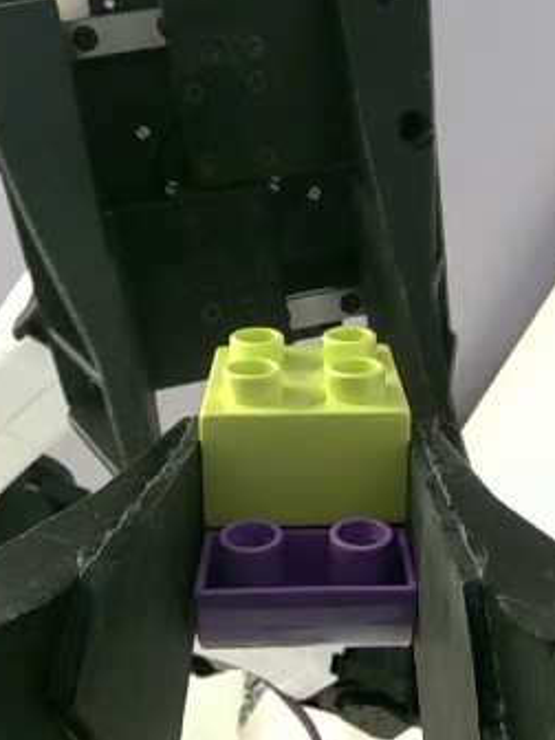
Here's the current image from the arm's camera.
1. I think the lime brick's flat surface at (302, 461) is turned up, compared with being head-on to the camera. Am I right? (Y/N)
N
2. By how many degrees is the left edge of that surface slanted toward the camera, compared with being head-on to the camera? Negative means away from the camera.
-1
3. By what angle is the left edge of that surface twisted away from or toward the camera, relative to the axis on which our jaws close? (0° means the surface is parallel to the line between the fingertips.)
Toward by 2 degrees.
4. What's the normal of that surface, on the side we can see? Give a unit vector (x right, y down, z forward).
[-0.04, 0.30, -0.95]
